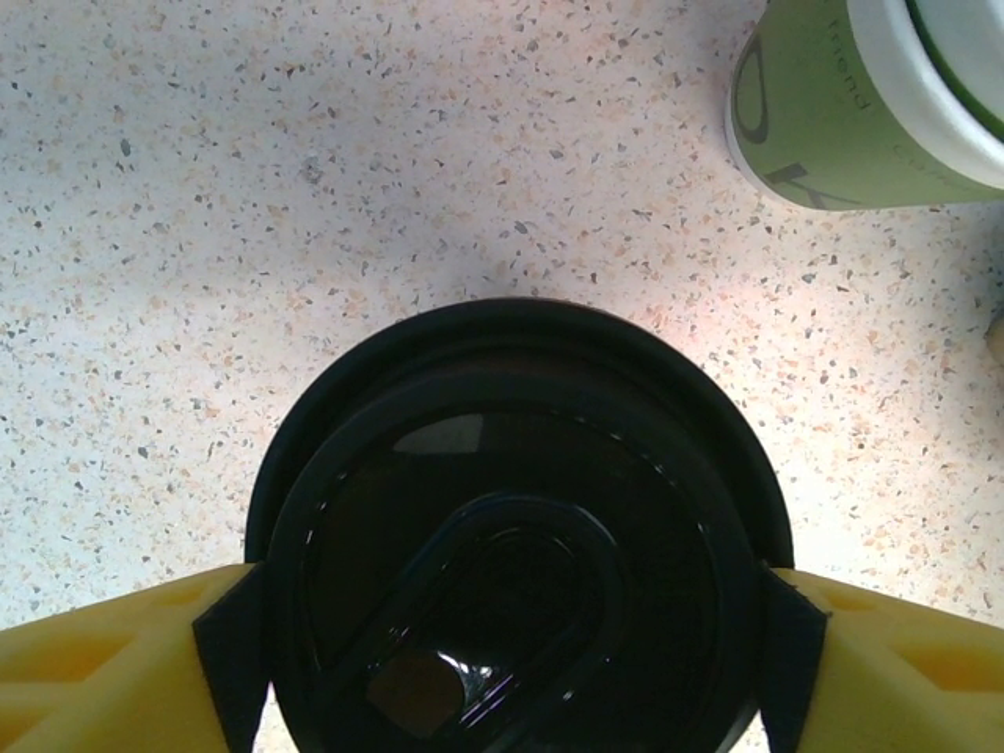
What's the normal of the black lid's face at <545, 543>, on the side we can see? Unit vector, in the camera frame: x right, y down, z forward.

(-0.09, 0.10, -0.99)

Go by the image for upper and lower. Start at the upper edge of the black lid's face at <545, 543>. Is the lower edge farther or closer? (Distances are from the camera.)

farther

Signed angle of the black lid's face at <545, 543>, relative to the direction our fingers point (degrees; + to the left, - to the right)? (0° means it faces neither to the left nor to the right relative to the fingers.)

5

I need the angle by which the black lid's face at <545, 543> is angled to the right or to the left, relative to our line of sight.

left by 2°

